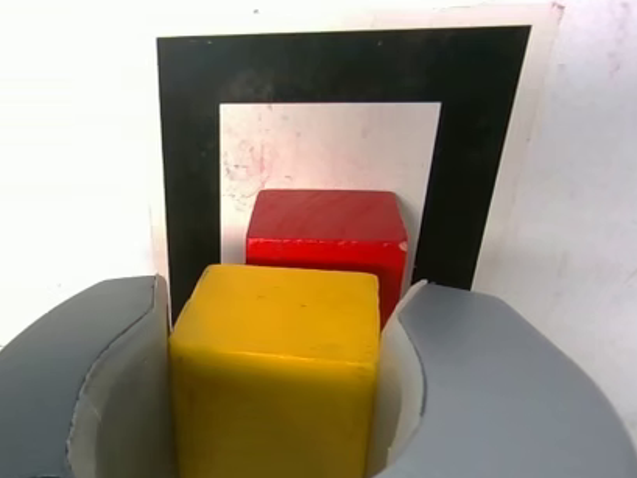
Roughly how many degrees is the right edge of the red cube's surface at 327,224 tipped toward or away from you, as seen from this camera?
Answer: away from me by 6°
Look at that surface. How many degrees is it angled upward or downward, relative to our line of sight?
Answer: upward by 66°
